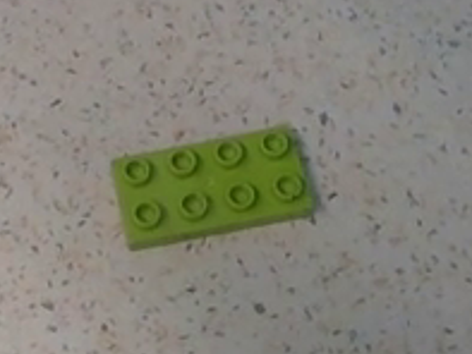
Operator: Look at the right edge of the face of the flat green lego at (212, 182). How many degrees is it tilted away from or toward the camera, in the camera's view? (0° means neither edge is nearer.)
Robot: 4 deg away
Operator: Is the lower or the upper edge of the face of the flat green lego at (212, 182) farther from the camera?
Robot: upper
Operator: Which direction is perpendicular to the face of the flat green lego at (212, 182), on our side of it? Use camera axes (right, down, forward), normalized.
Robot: x=0.09, y=-0.35, z=-0.93
